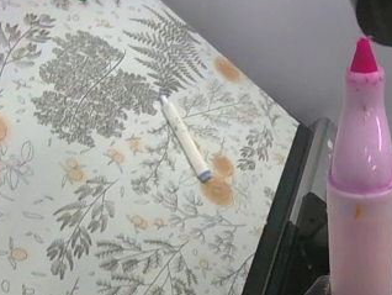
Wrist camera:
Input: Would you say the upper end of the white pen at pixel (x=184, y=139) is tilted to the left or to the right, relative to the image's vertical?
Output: left
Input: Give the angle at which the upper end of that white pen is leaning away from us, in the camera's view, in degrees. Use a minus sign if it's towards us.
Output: 25
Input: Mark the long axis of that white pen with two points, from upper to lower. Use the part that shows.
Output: (x=160, y=94) and (x=207, y=181)
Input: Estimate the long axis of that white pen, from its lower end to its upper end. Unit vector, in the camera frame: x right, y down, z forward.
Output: [-0.41, -0.82, 0.40]
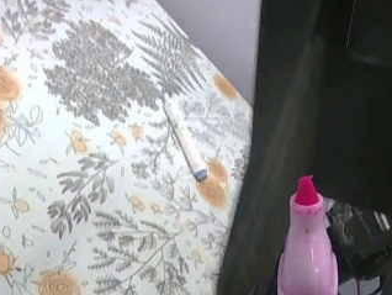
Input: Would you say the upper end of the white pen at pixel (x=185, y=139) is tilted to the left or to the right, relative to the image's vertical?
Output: left
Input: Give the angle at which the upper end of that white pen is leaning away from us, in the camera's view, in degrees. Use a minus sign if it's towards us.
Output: 35
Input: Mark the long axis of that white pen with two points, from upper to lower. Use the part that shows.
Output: (x=165, y=95) and (x=203, y=180)
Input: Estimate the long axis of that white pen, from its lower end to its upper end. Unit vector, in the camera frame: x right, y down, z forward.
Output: [-0.34, -0.77, 0.55]
